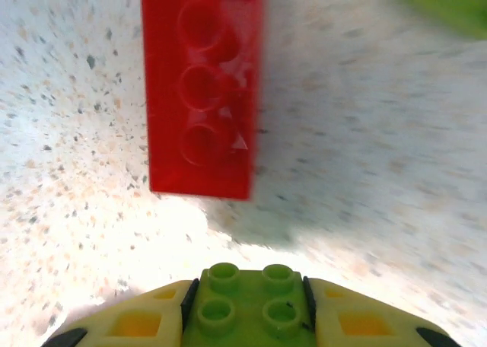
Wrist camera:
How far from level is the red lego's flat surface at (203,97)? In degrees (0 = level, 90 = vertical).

1 degree

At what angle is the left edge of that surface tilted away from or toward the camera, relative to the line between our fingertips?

away by 6 degrees

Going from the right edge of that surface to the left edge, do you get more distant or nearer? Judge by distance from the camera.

more distant

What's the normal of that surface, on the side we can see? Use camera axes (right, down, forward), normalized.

[-0.11, 0.26, -0.96]

